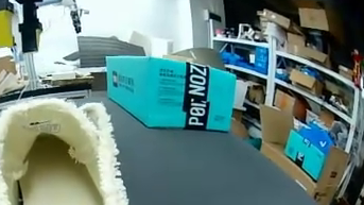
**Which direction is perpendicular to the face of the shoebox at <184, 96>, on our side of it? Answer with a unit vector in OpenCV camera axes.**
(0.50, 0.23, -0.84)

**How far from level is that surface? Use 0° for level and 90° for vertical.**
89°

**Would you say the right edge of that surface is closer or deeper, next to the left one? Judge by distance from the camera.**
deeper

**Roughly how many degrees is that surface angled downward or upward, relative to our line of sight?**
downward by 14°

